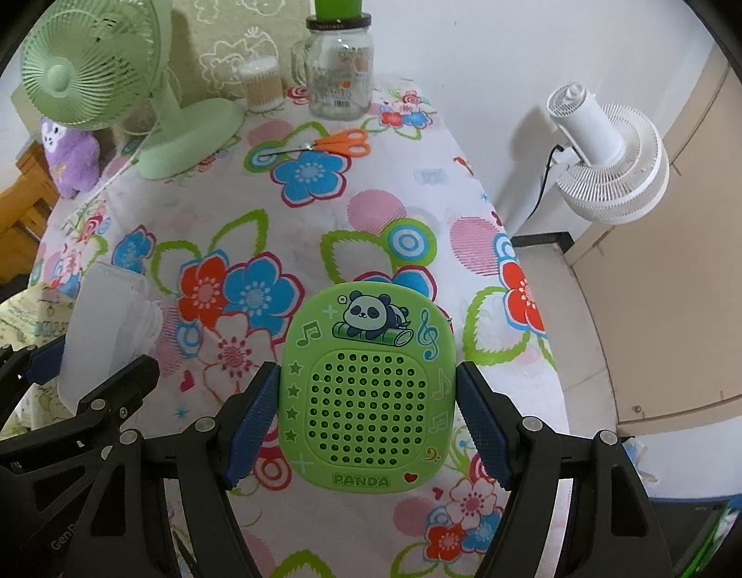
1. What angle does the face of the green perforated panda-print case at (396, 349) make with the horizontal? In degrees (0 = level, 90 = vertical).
6 degrees
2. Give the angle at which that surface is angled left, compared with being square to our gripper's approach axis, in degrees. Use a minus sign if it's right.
-2
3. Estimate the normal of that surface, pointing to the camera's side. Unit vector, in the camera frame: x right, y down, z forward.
(0.04, -0.31, -0.95)
